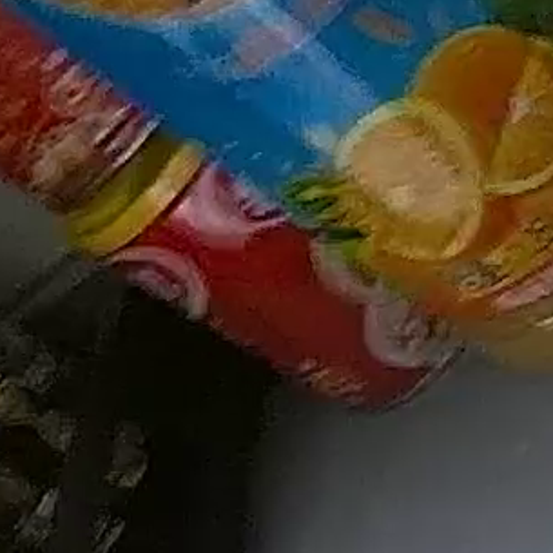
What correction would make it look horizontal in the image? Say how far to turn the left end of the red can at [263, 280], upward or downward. Turn it 36 degrees downward.
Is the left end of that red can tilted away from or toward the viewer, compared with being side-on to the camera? Toward the viewer.
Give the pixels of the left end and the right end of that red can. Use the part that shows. [103, 165] and [425, 395]
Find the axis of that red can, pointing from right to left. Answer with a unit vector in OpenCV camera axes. (-0.73, -0.51, -0.46)
